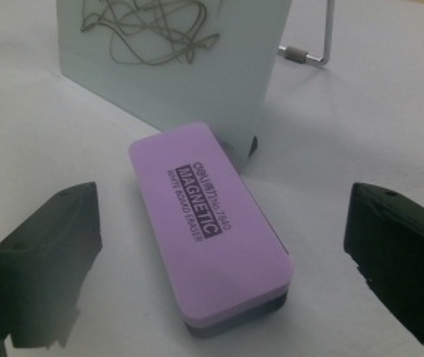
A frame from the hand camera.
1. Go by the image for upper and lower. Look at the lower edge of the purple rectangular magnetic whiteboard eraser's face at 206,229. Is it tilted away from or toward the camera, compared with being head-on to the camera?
toward
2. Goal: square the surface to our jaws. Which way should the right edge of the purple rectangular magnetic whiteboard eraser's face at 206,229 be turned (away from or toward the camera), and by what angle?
turn it 7 degrees away from the camera
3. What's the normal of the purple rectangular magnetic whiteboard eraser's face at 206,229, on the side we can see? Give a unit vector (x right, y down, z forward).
[-0.07, -0.63, -0.77]
